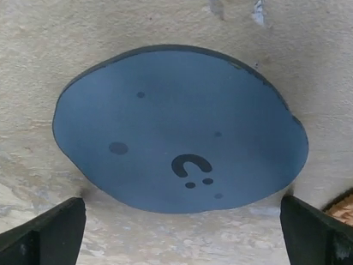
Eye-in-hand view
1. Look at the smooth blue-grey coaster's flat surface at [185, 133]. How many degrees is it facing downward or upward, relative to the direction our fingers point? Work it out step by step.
Normal (right, down, forward): (-0.06, 0.72, -0.69)
Fingers: (0.02, -0.71, 0.70)
Result: 0°.
